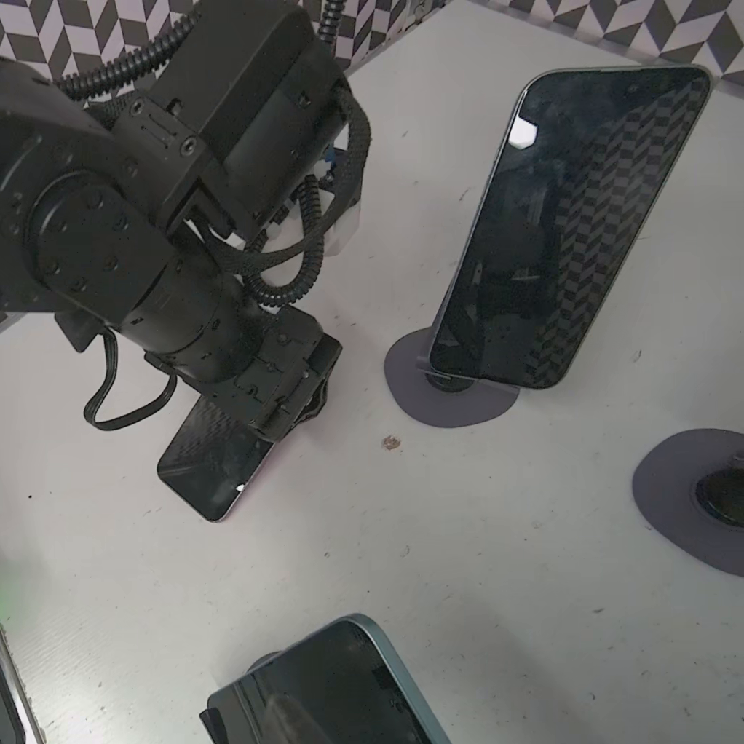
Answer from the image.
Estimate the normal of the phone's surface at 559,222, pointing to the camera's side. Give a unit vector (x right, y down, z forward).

x=-0.07, y=0.33, z=-0.94

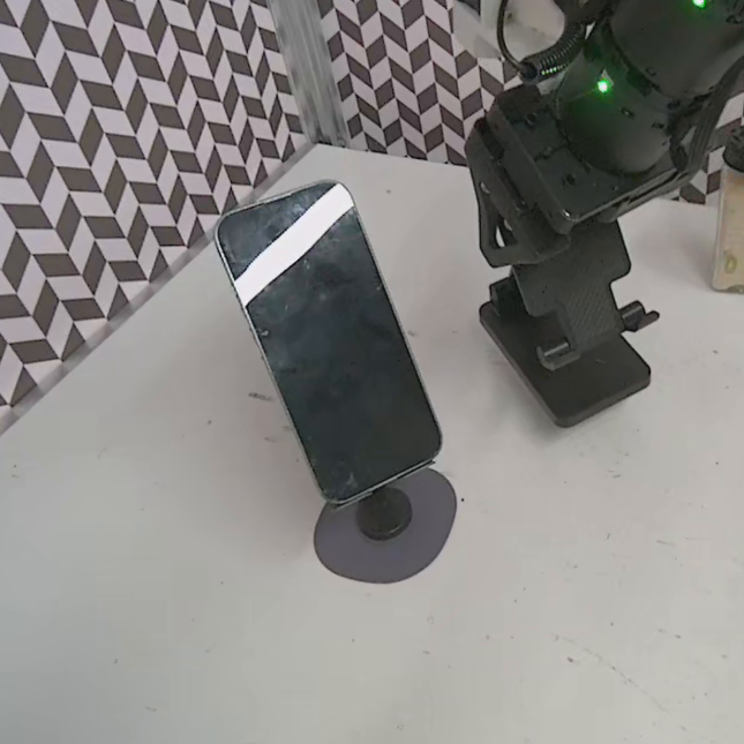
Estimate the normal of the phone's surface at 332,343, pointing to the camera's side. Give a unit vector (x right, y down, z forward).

x=0.23, y=-0.02, z=-0.97

